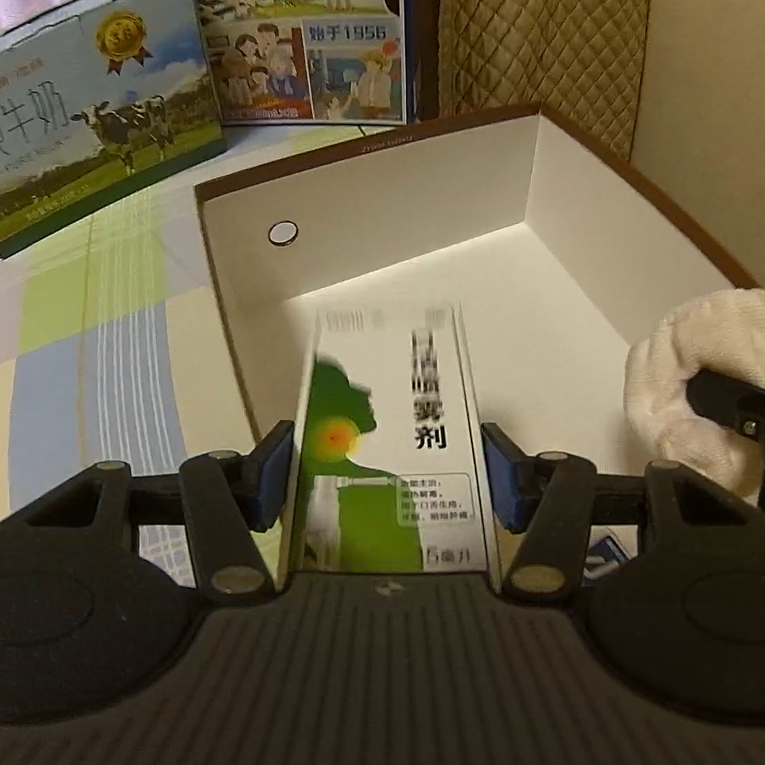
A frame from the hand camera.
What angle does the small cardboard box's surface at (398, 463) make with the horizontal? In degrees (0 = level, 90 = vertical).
3°
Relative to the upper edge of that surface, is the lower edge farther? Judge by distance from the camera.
No
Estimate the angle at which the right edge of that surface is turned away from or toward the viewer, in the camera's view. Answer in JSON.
{"direction": "toward", "degrees": 2}
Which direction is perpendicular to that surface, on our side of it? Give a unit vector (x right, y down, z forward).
(-0.06, -0.55, -0.83)
